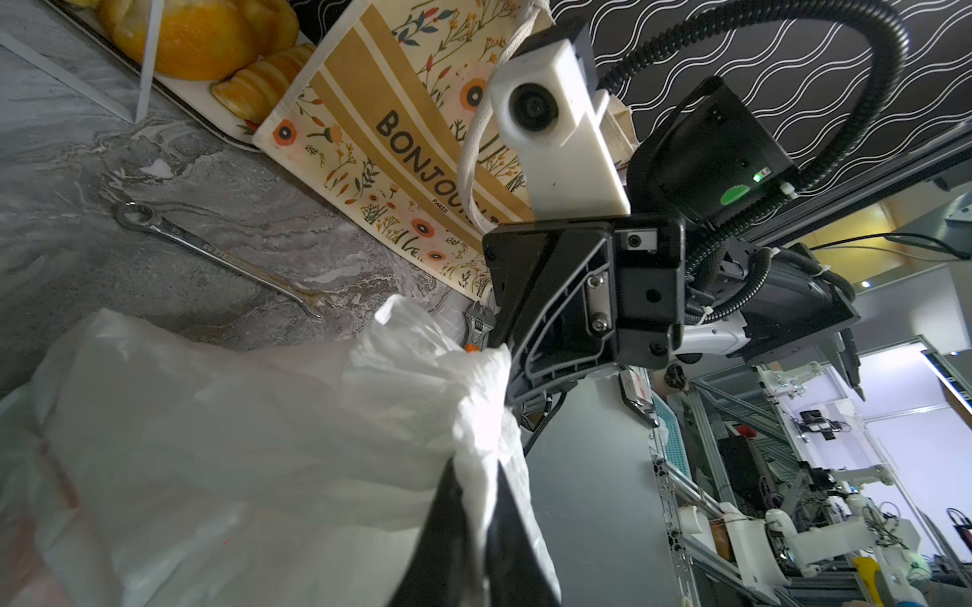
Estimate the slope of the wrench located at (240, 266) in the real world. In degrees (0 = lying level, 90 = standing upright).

3 deg

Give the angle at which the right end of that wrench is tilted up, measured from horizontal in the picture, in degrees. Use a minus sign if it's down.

-26

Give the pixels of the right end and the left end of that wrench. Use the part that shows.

(331, 311) and (118, 205)

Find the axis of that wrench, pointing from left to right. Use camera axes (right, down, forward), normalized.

(0.68, 0.44, 0.58)

